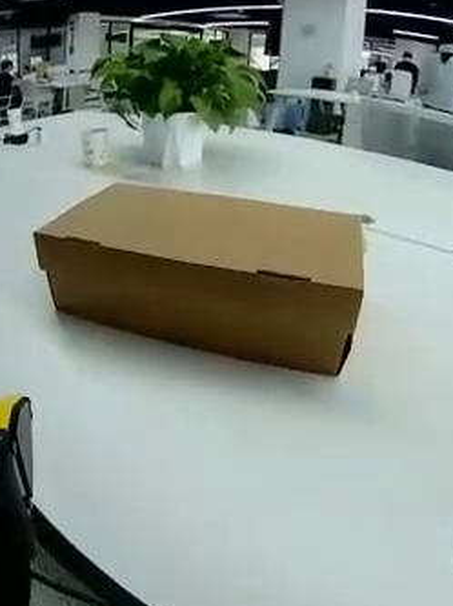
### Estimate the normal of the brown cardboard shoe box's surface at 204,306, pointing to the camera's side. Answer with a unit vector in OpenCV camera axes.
[-0.29, 0.57, -0.77]

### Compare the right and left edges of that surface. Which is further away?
Left

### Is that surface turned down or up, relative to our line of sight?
Down

